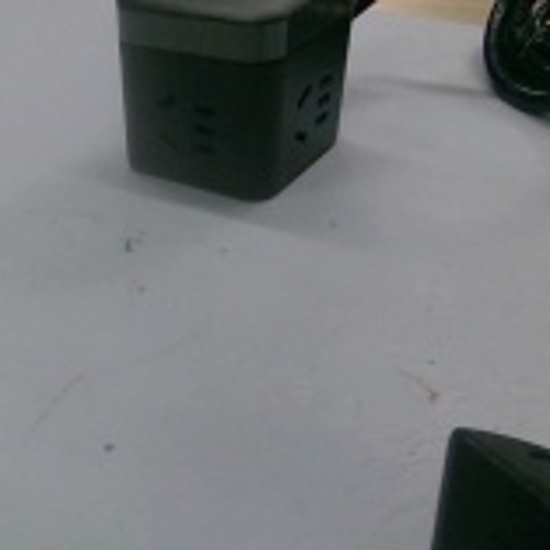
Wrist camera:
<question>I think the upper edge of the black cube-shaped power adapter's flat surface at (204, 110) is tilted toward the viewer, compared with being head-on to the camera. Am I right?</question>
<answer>Yep</answer>
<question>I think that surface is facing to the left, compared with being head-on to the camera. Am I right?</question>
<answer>Yep</answer>
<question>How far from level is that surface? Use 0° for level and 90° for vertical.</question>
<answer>89 deg</answer>
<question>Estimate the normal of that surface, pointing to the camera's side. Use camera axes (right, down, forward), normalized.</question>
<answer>[-0.45, 0.48, -0.75]</answer>
